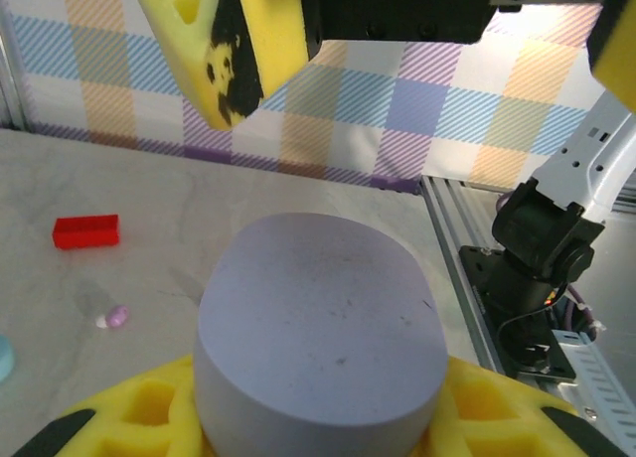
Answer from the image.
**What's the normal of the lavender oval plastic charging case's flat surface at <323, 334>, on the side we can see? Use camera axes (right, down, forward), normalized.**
[0.15, -0.81, -0.56]

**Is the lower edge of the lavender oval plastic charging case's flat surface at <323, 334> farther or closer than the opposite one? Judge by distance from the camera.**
Closer

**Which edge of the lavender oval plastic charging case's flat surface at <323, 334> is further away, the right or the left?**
Right

